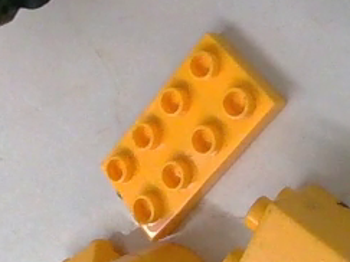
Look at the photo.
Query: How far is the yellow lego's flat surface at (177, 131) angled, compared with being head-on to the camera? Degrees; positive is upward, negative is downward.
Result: -5
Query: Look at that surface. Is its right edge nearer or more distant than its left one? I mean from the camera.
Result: nearer
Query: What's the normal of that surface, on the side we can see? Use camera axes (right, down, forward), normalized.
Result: (-0.55, 0.07, -0.83)
